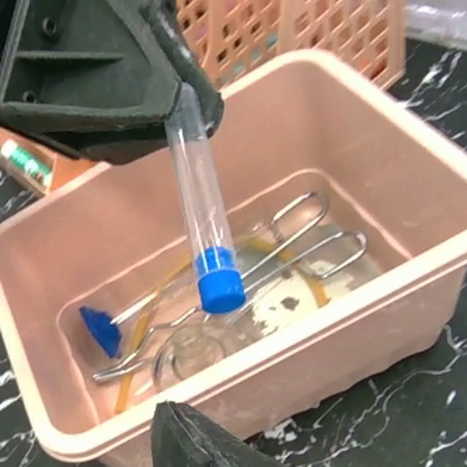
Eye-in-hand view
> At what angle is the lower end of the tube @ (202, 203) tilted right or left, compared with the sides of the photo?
right by 13°
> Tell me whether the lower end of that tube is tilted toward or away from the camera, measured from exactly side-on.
toward
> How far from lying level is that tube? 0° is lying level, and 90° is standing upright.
8°
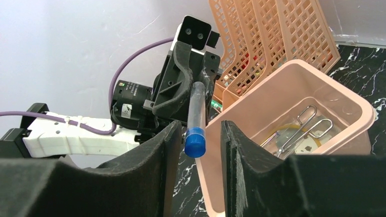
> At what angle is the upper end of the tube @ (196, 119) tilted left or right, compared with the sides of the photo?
right by 3°
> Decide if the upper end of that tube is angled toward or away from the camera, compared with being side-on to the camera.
away
